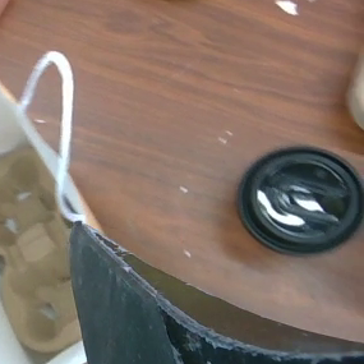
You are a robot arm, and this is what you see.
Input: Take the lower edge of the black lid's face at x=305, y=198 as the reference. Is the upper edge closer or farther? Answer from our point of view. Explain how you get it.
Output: Normal (right, down, forward): [-0.03, -0.20, -0.98]
Result: Farther
